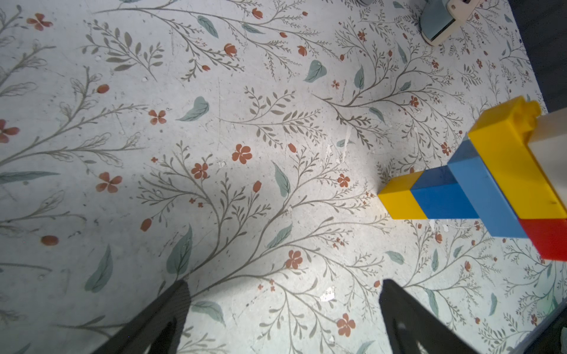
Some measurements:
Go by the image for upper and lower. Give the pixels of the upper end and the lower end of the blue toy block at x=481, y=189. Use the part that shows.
x=454, y=145 and x=513, y=240

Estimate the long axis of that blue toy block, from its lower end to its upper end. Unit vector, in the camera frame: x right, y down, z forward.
x=-0.54, y=-0.84, z=0.02

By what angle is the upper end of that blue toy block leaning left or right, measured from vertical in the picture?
Left by 32 deg

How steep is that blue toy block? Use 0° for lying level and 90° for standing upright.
3 deg

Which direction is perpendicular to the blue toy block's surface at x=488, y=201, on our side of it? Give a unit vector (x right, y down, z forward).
x=-0.75, y=0.50, z=-0.44

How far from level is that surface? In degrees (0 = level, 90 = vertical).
87 deg

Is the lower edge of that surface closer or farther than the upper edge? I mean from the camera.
Farther

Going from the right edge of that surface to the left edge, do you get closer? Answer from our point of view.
No

